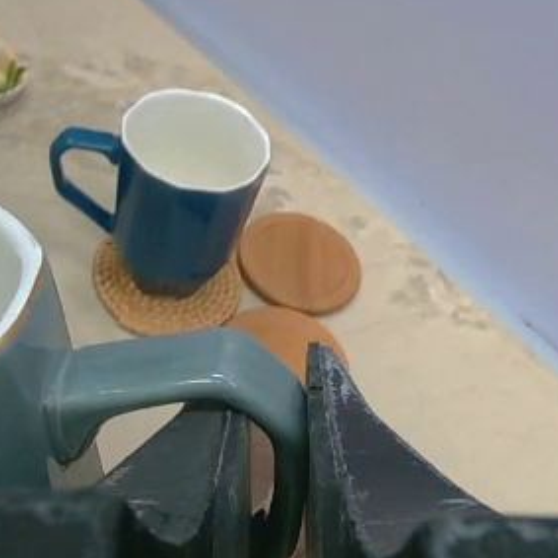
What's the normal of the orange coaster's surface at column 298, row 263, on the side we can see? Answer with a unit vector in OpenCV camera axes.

[0.26, -0.61, -0.75]

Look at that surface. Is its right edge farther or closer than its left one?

farther

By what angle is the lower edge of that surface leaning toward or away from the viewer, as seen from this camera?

41 degrees toward

